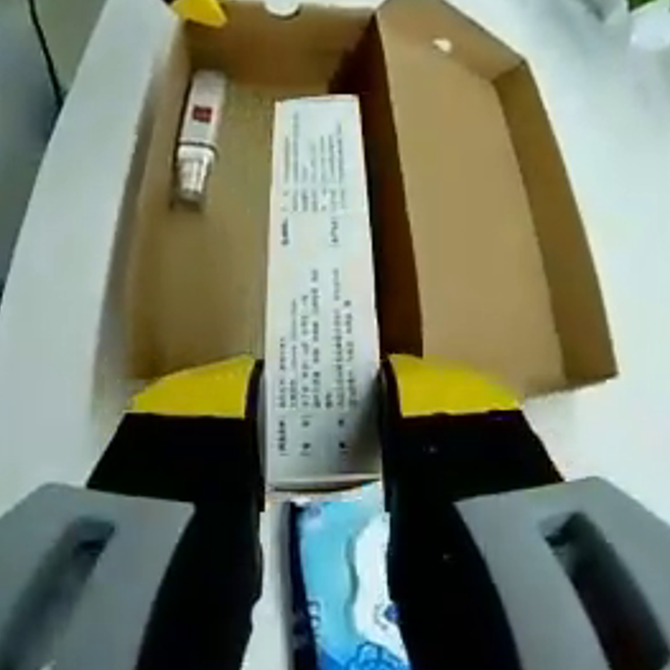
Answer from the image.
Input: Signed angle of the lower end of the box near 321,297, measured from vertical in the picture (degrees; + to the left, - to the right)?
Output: 1
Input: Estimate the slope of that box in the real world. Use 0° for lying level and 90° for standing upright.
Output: 0 degrees
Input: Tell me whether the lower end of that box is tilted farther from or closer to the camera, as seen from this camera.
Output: Closer
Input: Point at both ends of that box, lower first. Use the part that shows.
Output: 317,497 and 326,95
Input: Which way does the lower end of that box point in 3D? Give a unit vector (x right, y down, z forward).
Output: x=-0.01, y=0.95, z=-0.30
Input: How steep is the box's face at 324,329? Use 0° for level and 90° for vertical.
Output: 11 degrees
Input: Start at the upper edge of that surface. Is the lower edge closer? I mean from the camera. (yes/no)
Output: Yes
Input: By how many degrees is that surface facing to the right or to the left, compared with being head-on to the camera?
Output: Left by 4 degrees
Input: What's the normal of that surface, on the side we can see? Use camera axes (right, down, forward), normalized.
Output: x=-0.05, y=-0.31, z=-0.95
